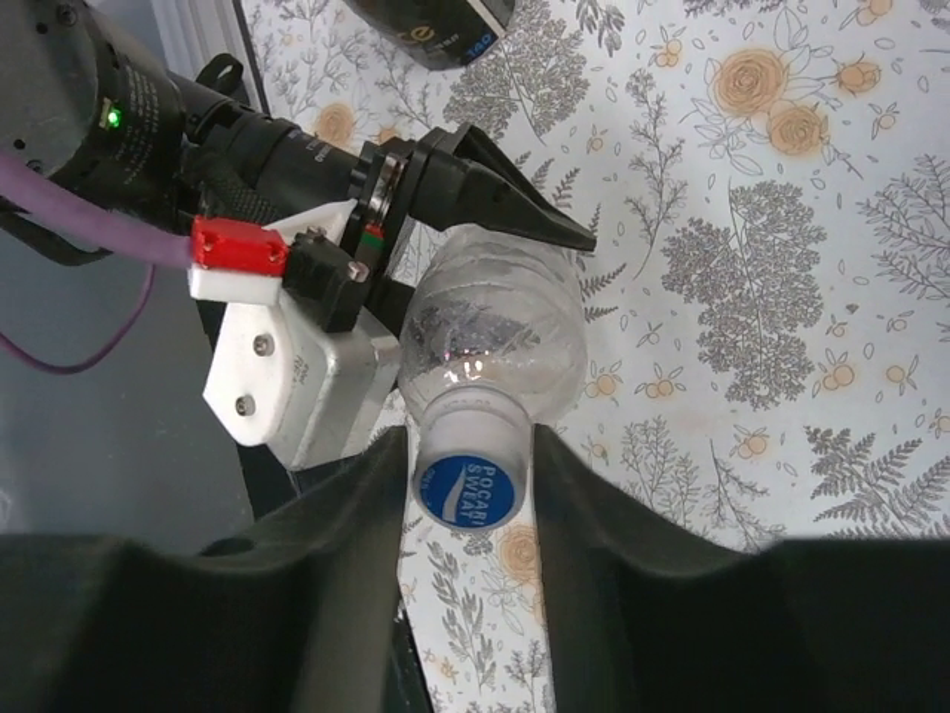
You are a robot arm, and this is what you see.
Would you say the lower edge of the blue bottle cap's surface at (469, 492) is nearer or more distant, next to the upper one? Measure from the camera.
More distant

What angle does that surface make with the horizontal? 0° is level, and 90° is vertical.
32°

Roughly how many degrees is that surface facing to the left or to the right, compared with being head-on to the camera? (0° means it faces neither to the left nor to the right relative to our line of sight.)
6° to the left

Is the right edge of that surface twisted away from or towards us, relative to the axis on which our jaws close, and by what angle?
4° towards us

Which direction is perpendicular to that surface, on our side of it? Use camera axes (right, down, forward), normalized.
[-0.08, 0.42, -0.91]

